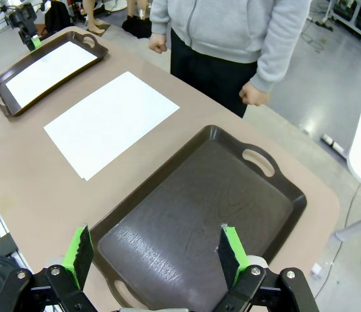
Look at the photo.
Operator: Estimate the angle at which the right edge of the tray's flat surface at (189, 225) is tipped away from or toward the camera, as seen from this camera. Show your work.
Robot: Normal (right, down, forward): (0.04, -0.50, -0.86)
Result: 5 deg away
